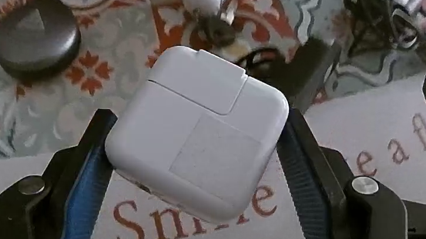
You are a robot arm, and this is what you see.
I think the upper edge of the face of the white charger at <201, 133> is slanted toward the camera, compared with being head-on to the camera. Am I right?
Nope.
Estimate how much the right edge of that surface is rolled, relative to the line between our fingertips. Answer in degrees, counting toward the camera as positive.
-2
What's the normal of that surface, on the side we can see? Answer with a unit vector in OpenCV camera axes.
x=0.09, y=-0.28, z=-0.96
